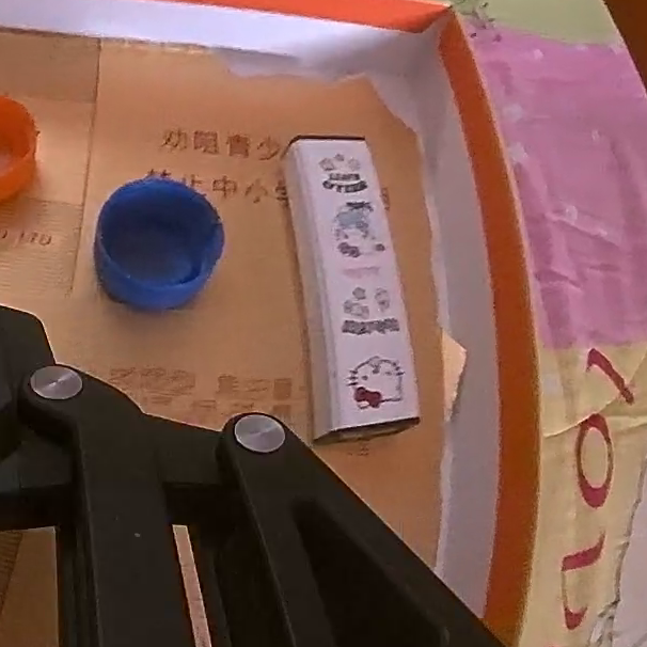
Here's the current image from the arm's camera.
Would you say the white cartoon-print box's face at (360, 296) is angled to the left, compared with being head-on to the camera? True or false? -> False.
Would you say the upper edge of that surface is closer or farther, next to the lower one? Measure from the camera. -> Farther.
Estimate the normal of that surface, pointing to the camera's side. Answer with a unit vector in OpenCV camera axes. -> (0.39, -0.34, -0.86)
